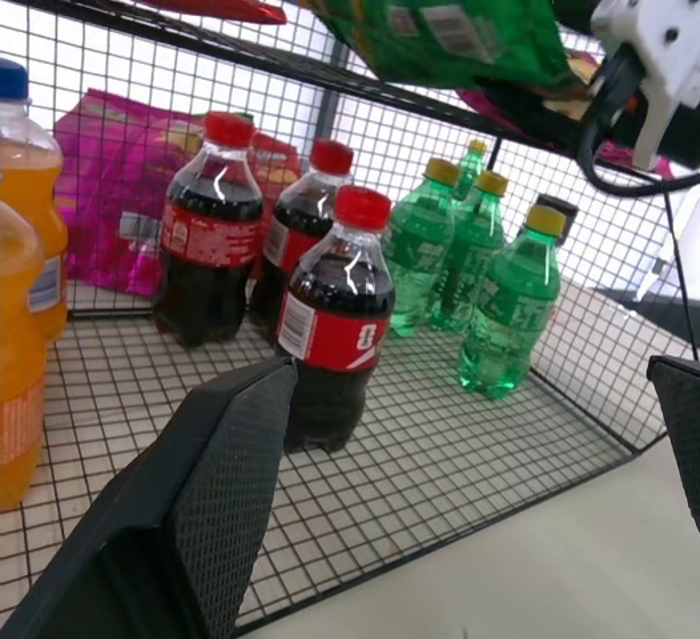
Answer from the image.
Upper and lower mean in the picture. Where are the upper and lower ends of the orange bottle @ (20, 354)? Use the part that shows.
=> (18, 204) and (22, 507)
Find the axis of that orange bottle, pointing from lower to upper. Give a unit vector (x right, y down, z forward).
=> [0.17, -0.93, -0.32]
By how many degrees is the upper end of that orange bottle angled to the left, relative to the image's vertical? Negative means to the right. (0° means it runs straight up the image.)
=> 1
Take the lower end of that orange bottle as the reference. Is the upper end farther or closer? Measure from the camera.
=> closer
